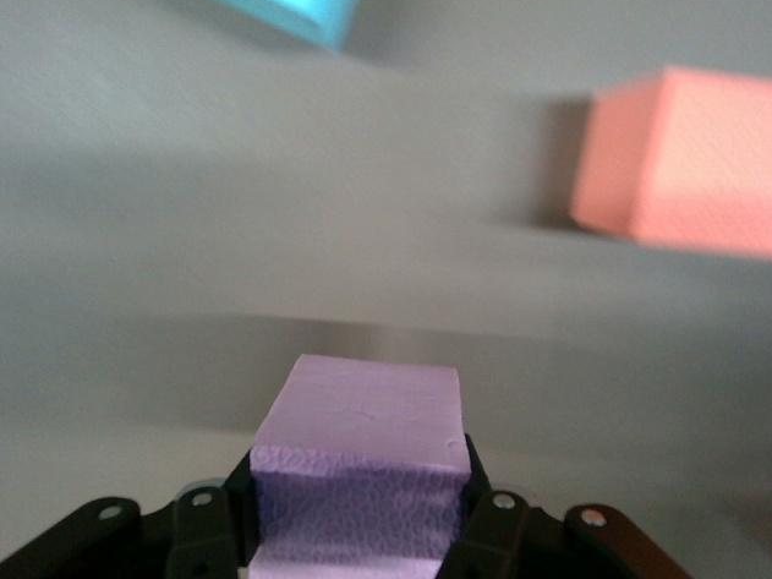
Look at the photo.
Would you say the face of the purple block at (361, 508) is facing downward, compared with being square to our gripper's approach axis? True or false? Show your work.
Normal (right, down, forward): x=-0.03, y=0.24, z=-0.97
Fingers: x=0.02, y=-0.09, z=1.00
Result: True.
